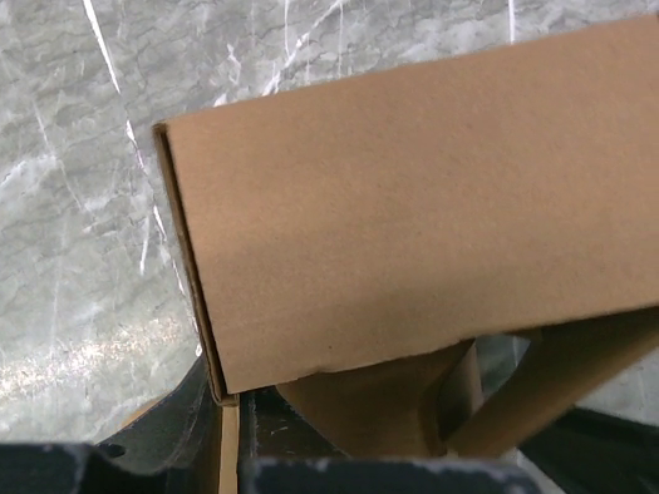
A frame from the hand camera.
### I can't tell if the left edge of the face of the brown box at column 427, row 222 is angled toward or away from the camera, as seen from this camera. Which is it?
Toward

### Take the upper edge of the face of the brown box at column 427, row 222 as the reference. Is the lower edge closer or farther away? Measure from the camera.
Closer

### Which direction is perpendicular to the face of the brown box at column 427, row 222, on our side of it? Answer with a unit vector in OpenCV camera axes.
x=0.15, y=-0.12, z=-0.98

